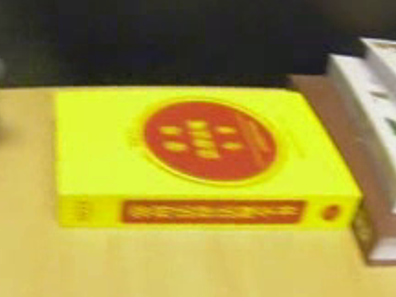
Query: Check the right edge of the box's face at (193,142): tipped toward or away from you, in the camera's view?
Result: Away from me.
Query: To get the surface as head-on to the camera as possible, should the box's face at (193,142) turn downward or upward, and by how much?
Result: Turn it 55 degrees downward.
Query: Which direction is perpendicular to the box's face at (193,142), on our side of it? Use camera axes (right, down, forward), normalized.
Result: x=0.12, y=-0.80, z=-0.58
